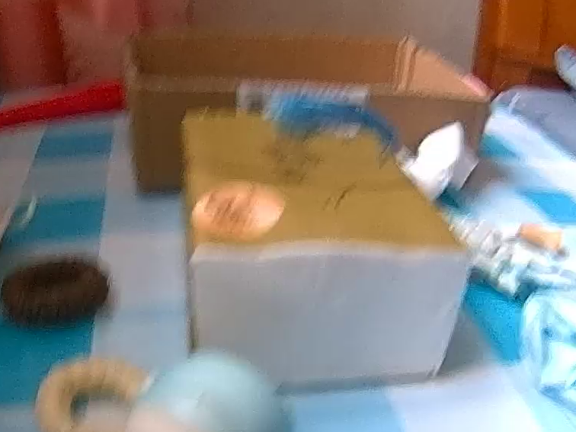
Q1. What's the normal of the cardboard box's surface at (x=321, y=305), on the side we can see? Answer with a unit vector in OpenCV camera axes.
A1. (0.19, 0.44, -0.88)

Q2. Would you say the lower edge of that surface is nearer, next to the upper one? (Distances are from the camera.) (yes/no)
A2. No.

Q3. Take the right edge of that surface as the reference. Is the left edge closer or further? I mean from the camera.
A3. Closer.

